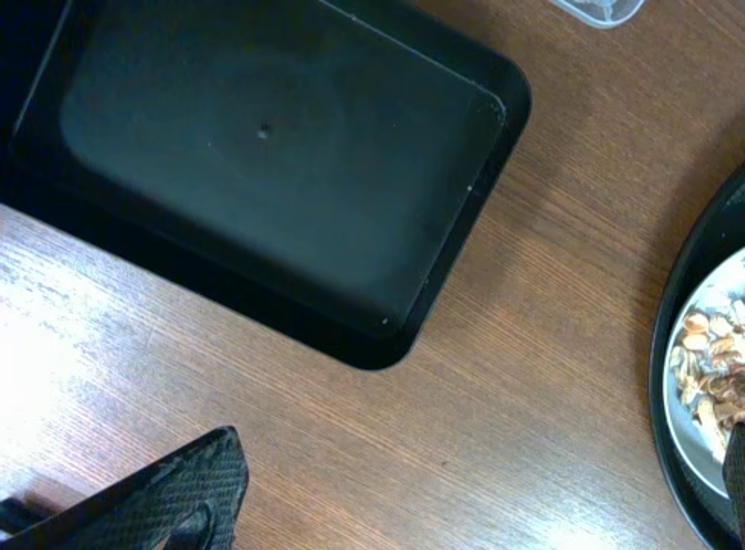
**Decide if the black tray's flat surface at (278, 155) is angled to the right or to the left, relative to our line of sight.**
To the left

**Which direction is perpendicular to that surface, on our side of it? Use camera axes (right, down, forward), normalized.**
(-0.16, 0.12, -0.98)

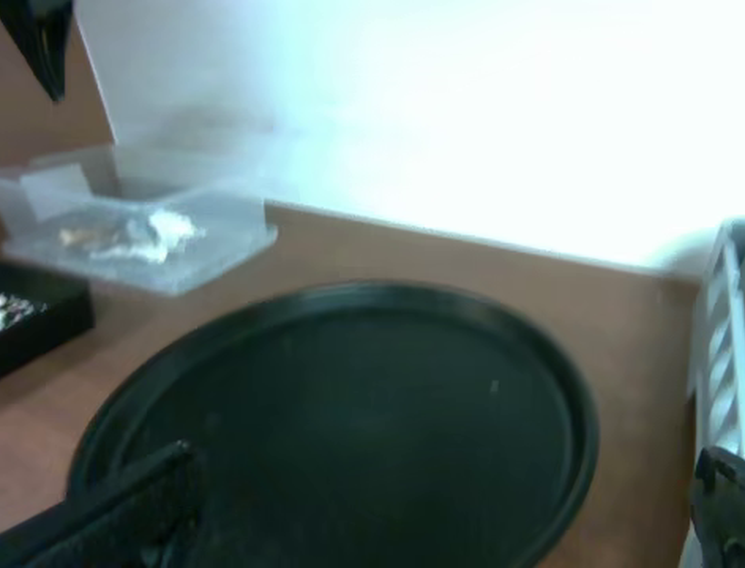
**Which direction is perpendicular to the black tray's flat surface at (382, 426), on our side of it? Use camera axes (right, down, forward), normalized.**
(-0.08, -0.88, -0.47)

